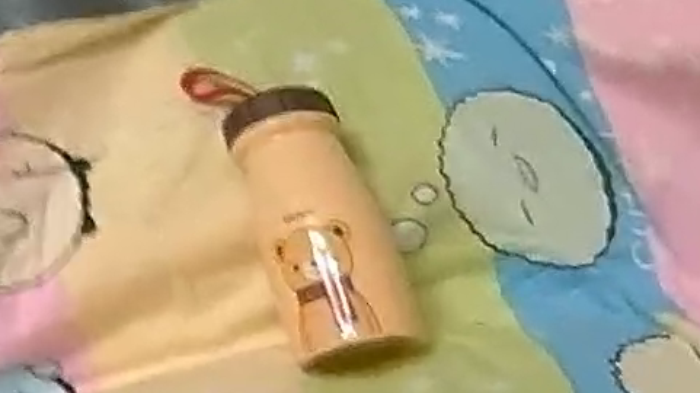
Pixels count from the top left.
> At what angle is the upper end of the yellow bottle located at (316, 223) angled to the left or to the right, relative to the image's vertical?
20° to the left
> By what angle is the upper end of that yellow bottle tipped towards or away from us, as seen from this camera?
24° away from us
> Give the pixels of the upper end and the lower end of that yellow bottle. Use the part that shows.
(264, 89) and (360, 359)
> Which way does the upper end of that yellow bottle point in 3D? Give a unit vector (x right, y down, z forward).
[-0.28, -0.87, 0.41]
